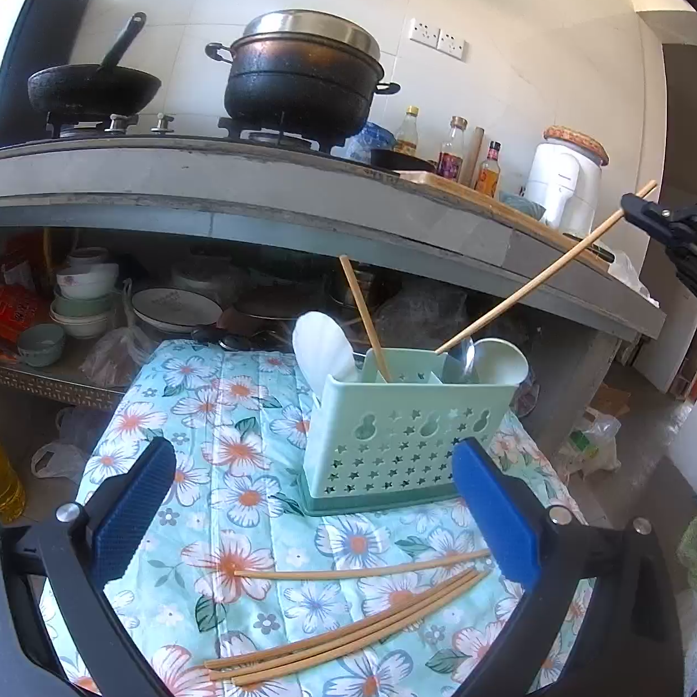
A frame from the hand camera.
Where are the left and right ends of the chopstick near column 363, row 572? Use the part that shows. column 234, row 573 and column 489, row 551
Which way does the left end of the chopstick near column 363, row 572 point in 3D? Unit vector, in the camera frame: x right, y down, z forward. x=-0.96, y=-0.09, z=-0.25
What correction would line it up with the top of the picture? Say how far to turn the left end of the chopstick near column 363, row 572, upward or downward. Turn it 5° upward.
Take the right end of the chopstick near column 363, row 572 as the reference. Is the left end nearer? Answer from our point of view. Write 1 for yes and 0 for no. 1
